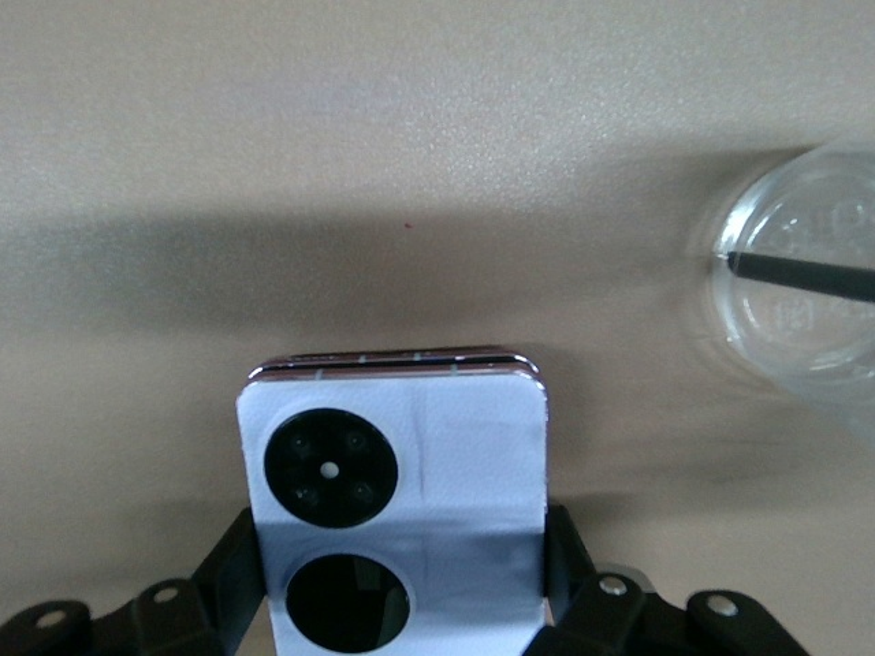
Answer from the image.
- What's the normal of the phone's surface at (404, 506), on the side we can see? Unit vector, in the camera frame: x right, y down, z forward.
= [0.01, 0.24, -0.97]
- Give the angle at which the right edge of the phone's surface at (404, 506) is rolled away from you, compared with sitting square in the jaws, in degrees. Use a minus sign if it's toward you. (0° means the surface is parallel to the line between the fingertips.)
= 0
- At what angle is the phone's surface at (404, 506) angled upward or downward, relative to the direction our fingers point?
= 8° downward
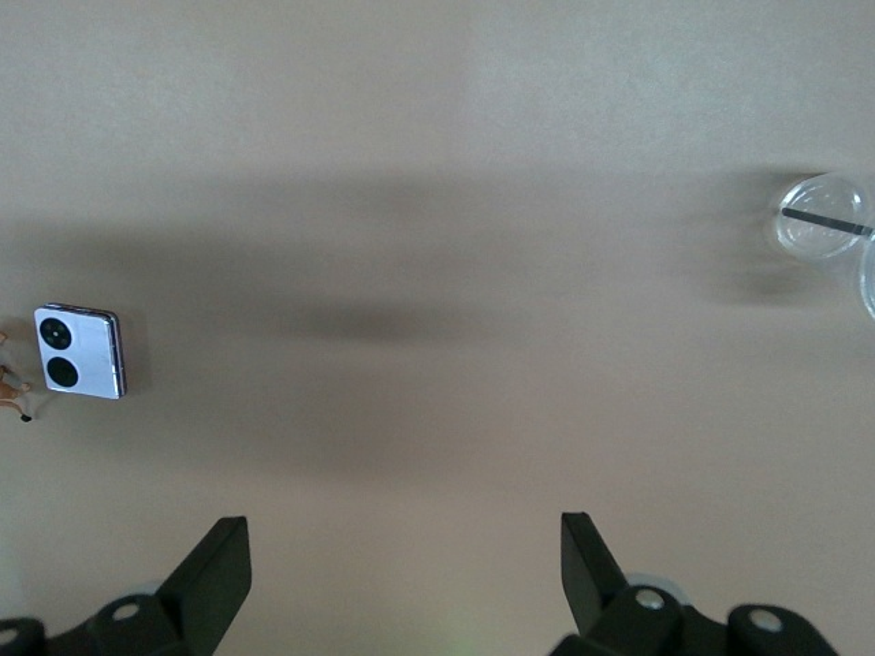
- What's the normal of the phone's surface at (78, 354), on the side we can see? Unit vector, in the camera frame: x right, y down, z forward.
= [-0.12, 0.33, -0.94]
